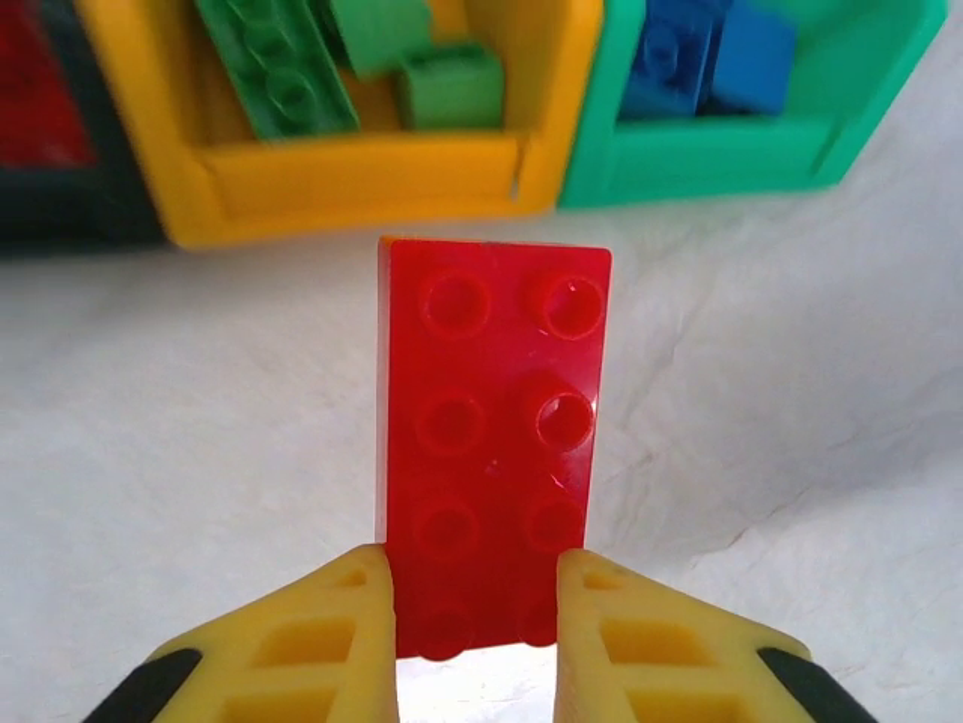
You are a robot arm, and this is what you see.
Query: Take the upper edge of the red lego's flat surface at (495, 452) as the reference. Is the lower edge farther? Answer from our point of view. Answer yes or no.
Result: yes
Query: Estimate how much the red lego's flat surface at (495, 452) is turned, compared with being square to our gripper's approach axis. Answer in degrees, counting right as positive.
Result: 11
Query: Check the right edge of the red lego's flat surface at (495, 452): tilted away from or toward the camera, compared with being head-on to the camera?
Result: away from the camera
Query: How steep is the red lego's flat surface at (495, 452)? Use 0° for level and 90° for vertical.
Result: 11 degrees
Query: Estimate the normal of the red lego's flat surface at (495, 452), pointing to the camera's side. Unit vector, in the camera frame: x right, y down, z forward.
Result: [0.20, 0.14, -0.97]
